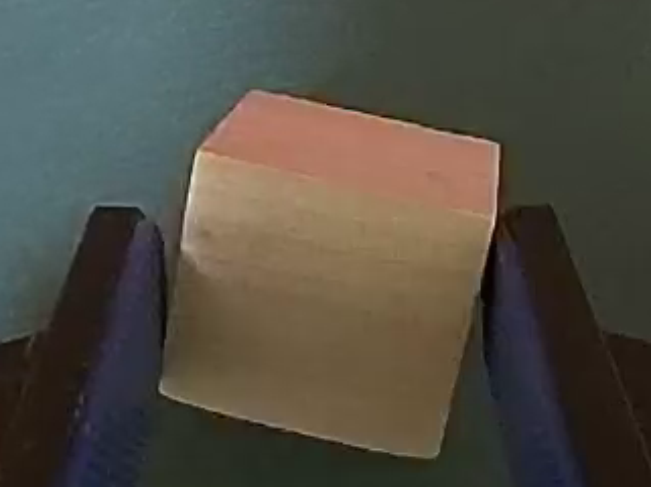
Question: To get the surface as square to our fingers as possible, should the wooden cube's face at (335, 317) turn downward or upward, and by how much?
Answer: Turn it down by 1 deg

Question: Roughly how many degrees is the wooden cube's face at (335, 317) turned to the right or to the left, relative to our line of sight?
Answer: Left by 11 deg

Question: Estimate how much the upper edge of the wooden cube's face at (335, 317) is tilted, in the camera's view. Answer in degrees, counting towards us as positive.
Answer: 33

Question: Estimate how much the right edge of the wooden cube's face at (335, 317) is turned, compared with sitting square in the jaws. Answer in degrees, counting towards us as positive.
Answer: 10

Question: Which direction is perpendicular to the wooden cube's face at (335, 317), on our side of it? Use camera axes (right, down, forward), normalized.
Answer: [-0.16, 0.49, -0.86]

